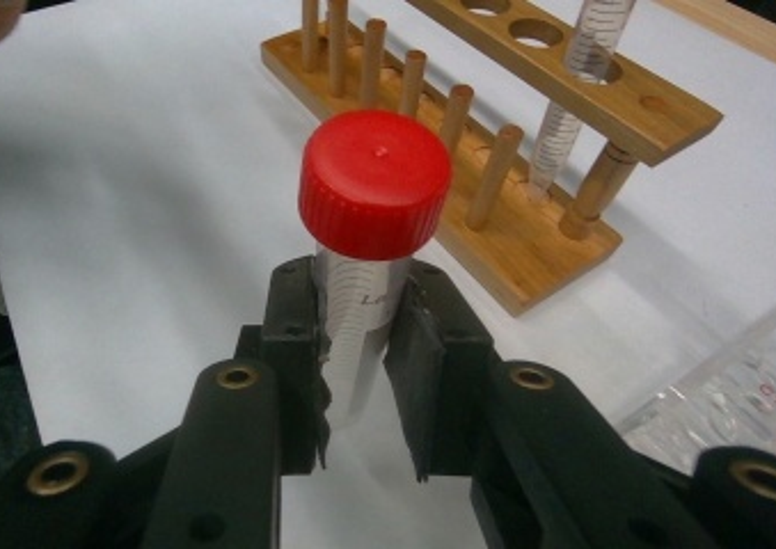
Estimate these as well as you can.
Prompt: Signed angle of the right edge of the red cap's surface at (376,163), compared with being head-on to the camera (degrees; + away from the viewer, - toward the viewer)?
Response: 11

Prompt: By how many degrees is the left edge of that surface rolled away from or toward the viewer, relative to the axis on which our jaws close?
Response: Toward by 1°.

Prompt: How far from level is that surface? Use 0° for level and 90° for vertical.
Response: 4°.

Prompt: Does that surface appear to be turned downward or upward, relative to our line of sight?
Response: Up.

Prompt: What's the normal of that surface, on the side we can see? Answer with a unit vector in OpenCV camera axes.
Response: (0.16, -0.52, -0.84)

